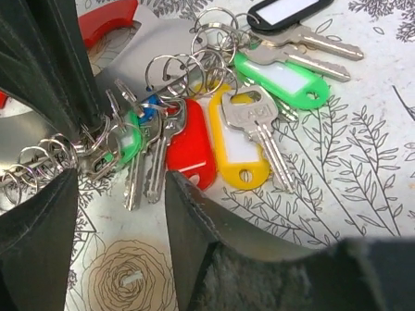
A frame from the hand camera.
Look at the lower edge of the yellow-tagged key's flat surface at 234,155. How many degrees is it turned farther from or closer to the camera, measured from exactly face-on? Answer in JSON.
{"direction": "closer", "degrees": 24}

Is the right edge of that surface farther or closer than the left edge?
Farther

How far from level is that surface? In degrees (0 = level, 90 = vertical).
14°

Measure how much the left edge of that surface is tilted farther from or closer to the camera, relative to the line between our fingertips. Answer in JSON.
{"direction": "farther", "degrees": 3}

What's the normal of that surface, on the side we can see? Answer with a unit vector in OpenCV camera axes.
x=0.14, y=-0.40, z=-0.90

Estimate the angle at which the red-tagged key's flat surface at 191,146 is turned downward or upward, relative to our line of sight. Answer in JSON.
{"direction": "up", "degrees": 22}

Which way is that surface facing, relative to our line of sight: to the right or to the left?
Left

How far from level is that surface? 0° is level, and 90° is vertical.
8°

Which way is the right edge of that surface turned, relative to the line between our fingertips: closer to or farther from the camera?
Closer

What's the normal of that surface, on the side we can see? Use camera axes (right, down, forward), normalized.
x=-0.24, y=-0.35, z=-0.91

